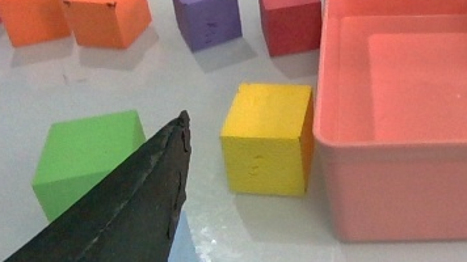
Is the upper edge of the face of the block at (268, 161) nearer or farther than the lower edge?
Nearer
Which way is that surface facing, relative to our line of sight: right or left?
Left
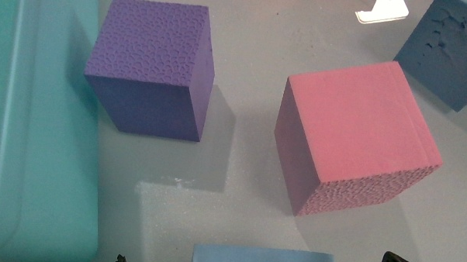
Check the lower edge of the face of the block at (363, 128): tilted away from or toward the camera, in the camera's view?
Toward
